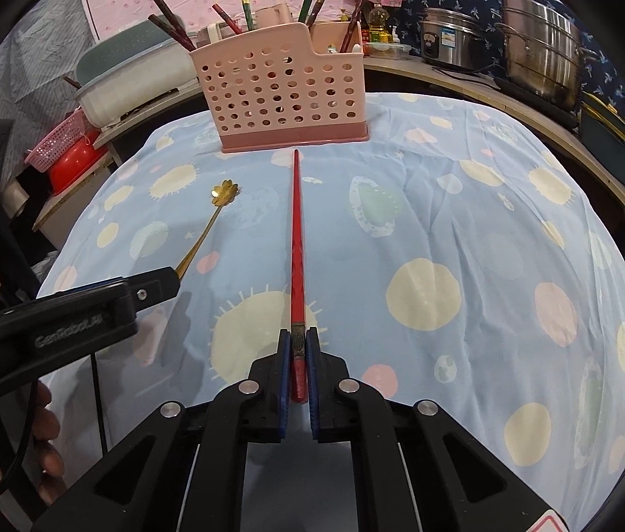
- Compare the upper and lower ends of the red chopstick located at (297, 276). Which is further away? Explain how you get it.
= Ends: lower (299, 402); upper (296, 149)
Axis, upper to lower (right, down, forward): (0.05, 0.76, -0.65)
Result: Upper
